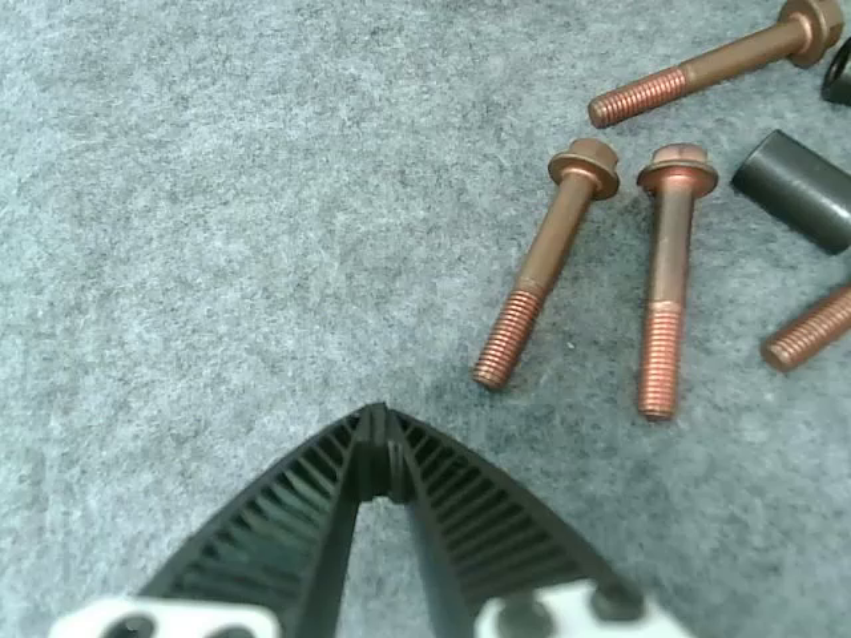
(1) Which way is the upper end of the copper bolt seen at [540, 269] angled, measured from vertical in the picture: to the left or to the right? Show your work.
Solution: Ends: upper [601, 142]; lower [484, 386]
Result: Right.
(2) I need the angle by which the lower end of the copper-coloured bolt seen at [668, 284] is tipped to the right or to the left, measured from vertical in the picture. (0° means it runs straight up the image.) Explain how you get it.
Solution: Ends: lower [656, 420]; upper [682, 144]
Result: Left by 5 degrees.
